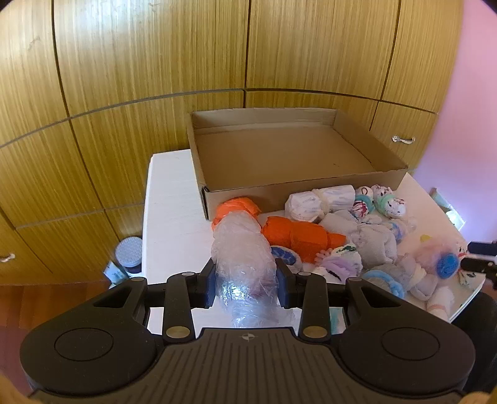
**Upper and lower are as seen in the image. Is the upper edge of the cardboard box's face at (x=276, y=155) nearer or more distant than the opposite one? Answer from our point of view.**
More distant.

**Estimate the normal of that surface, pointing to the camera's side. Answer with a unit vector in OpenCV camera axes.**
x=0.05, y=-0.72, z=-0.70

